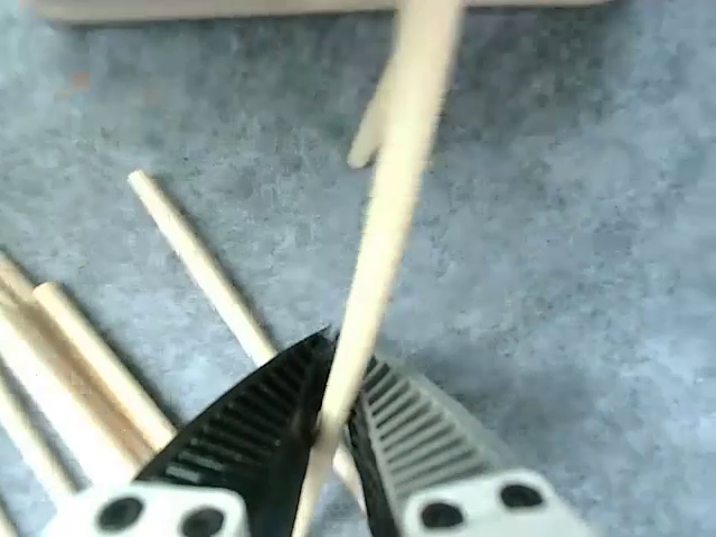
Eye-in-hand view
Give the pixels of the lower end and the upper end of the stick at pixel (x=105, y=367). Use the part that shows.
(x=166, y=445) and (x=40, y=285)

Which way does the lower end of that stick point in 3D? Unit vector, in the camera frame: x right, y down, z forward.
(0.55, 0.82, 0.16)

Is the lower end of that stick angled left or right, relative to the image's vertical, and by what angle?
38 degrees right

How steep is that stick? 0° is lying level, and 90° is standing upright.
1 degree

